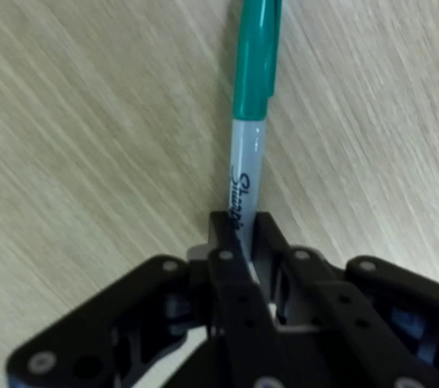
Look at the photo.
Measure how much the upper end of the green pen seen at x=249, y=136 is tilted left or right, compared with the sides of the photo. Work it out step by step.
Ends: upper x=261, y=0; lower x=238, y=259
Result: Right by 5 degrees
